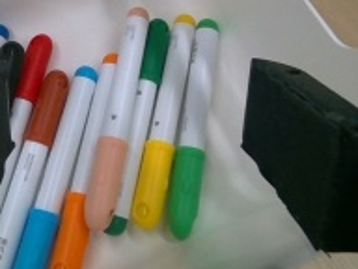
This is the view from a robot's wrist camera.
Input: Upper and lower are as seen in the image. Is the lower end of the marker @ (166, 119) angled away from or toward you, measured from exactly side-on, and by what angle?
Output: Toward by 22°.
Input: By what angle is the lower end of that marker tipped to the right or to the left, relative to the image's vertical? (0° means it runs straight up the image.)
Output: Left by 12°.
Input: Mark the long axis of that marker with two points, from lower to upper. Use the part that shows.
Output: (143, 228) and (187, 15)
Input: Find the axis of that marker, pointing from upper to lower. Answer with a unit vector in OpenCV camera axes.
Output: [-0.19, 0.93, -0.32]
